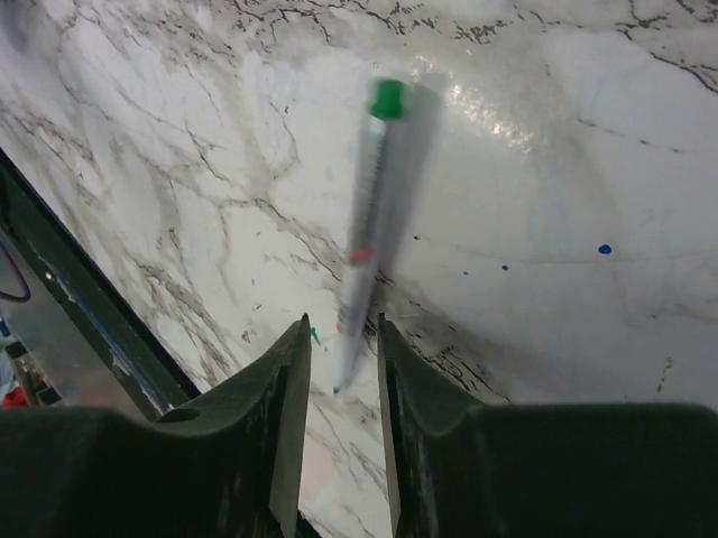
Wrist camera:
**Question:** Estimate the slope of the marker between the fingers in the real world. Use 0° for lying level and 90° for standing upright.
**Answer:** 0 deg.

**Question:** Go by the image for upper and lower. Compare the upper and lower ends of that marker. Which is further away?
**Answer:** Lower.

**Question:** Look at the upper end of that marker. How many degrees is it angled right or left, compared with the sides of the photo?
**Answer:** Right by 8 deg.

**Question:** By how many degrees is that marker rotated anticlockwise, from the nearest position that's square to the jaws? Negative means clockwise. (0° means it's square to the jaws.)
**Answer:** -8

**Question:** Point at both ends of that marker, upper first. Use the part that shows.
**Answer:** (x=388, y=79) and (x=341, y=395)

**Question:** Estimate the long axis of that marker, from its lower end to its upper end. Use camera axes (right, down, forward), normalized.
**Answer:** [0.12, -0.81, -0.58]

